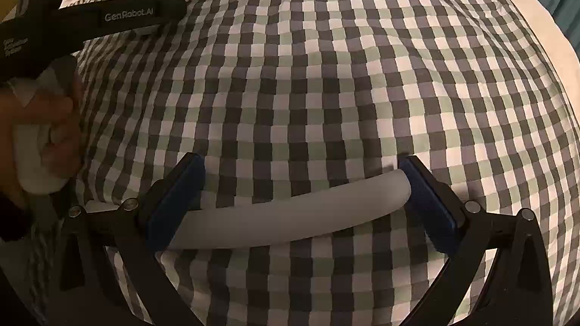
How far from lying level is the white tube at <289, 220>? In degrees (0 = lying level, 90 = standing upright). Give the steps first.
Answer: Ends: right <408, 183>; left <165, 233>
Axis, left to right (right, down, forward): [0.97, -0.24, -0.08]
Up: [-0.15, -0.22, -0.96]
Result: 1 deg
